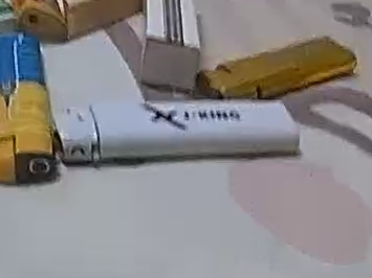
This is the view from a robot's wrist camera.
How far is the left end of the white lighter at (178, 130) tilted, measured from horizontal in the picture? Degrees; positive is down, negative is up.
3

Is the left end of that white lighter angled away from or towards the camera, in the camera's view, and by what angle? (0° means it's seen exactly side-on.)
Towards by 18 degrees

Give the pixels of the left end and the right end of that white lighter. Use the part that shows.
(58, 139) and (299, 126)

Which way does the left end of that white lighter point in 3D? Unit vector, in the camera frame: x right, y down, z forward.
(-0.95, 0.07, -0.30)

